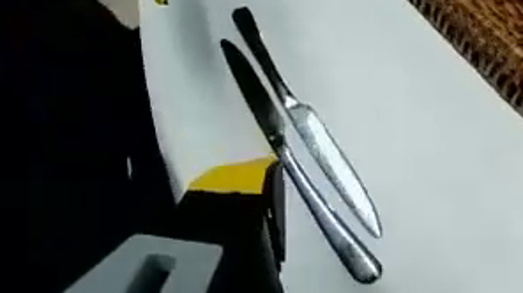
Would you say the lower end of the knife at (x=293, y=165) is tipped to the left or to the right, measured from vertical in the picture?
Right

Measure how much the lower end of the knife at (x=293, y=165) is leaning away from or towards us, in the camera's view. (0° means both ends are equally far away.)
26 deg towards

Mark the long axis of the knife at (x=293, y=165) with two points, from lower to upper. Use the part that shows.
(x=373, y=282) and (x=228, y=38)

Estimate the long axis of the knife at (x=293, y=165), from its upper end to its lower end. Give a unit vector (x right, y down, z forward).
(0.39, 0.80, -0.45)

